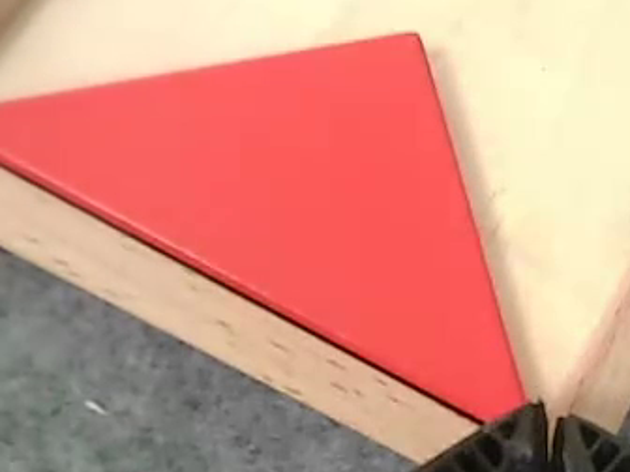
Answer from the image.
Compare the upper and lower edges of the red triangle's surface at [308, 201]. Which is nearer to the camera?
the lower edge
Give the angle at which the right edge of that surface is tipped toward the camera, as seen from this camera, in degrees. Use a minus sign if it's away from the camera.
3
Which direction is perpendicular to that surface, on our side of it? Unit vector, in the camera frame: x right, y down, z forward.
x=-0.05, y=-0.17, z=-0.98
